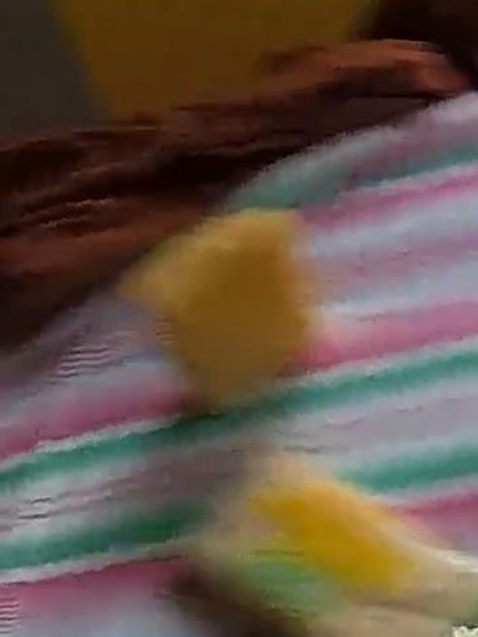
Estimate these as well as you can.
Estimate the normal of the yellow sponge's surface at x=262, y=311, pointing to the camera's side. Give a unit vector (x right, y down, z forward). [0.41, 0.49, -0.77]
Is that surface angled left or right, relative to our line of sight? Right.
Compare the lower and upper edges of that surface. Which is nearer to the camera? Upper.
